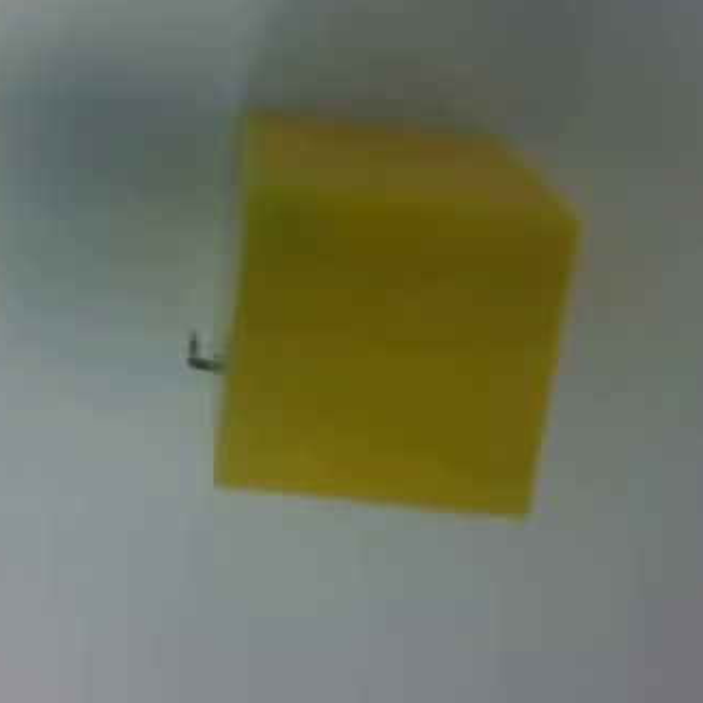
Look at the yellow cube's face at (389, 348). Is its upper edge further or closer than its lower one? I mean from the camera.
closer
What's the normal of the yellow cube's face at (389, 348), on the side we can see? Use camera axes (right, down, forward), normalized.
x=0.08, y=0.38, z=-0.92
